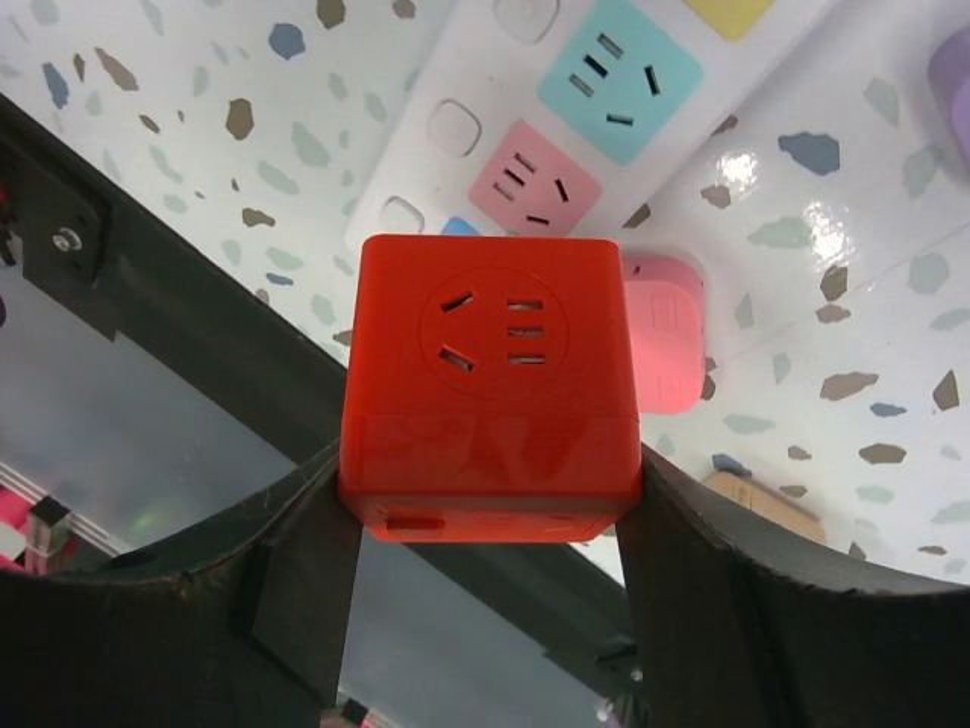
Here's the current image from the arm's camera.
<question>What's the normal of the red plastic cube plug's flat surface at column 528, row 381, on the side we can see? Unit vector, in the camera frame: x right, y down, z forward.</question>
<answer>[0.03, -0.44, -0.90]</answer>
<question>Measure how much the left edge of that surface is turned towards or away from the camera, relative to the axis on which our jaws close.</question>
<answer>3 degrees towards the camera</answer>
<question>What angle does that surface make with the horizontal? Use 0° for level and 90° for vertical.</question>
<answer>69 degrees</answer>
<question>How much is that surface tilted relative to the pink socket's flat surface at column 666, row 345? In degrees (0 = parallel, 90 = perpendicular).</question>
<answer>69 degrees</answer>
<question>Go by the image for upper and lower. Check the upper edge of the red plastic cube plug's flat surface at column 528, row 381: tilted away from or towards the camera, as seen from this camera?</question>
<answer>Away from the camera</answer>
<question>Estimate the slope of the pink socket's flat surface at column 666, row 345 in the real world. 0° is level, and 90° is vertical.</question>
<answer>1 degree</answer>
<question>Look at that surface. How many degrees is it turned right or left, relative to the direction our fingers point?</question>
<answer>20 degrees left</answer>
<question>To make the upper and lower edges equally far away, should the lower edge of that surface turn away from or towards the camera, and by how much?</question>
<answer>Turn it 36 degrees towards the camera</answer>
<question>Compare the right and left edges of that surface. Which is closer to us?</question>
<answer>The right edge</answer>
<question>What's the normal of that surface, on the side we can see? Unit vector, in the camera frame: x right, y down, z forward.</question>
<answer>[-0.35, 0.61, -0.71]</answer>
